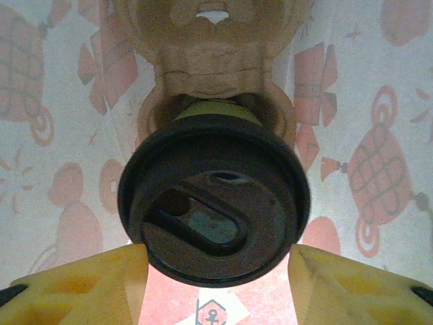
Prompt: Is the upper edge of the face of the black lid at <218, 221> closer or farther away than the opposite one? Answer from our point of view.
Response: Closer.

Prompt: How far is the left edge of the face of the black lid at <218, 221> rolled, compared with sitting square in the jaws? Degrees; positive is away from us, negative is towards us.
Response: 4

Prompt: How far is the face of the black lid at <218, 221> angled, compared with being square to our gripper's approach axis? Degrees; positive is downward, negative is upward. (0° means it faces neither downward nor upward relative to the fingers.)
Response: 4

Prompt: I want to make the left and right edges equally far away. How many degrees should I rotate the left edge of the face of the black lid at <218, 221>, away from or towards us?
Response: Turn it towards us by 5 deg.

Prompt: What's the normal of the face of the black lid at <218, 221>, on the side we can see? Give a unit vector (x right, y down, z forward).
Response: [-0.07, 0.51, -0.86]

